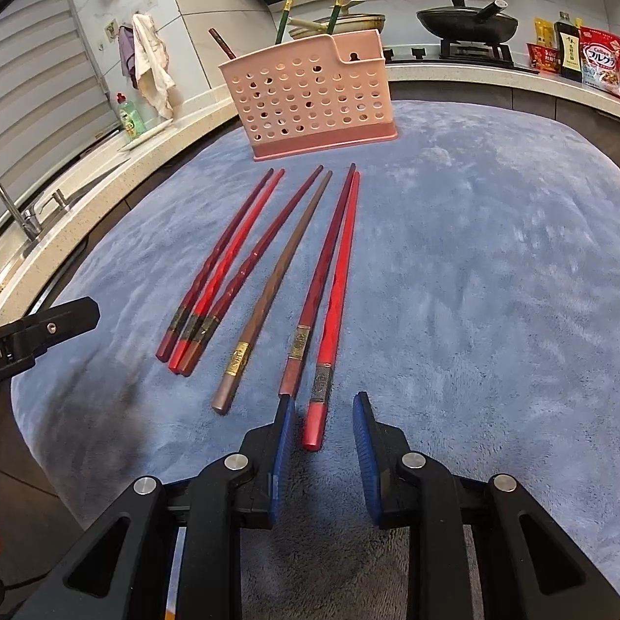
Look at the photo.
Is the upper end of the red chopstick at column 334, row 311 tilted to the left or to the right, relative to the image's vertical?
right
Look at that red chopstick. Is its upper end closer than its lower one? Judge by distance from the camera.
nope
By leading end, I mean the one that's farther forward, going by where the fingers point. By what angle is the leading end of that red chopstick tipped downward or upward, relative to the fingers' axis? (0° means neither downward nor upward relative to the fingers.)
up by 40 deg
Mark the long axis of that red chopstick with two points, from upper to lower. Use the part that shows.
column 357, row 171 and column 310, row 450
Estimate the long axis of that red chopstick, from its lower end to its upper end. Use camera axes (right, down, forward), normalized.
(0.18, -0.77, 0.61)
